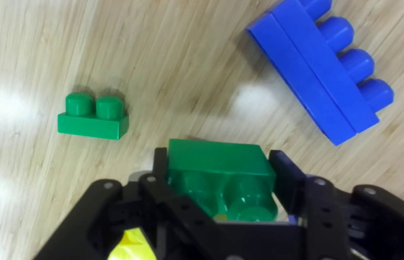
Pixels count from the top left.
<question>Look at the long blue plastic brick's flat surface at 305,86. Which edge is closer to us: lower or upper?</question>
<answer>Upper.</answer>
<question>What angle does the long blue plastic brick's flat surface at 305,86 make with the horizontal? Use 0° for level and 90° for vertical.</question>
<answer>2 degrees.</answer>
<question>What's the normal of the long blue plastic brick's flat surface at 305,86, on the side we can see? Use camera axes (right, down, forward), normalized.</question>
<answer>(-0.05, 0.40, -0.91)</answer>
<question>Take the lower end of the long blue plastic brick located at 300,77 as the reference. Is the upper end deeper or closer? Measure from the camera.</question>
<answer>Closer.</answer>
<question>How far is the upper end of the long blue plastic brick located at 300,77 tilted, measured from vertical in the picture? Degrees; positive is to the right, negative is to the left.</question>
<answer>-35</answer>
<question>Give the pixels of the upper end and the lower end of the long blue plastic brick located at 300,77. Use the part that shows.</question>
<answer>258,17 and 345,141</answer>
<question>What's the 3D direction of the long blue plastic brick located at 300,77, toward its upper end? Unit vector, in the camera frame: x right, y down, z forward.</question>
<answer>(-0.62, -0.73, -0.29)</answer>
